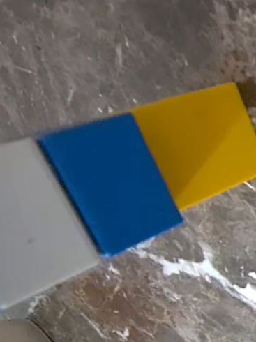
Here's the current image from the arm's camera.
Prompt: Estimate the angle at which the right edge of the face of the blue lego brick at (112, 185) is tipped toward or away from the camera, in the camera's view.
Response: 21° away from the camera

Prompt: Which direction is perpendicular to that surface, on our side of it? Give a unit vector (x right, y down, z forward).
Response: x=0.38, y=-0.11, z=-0.92

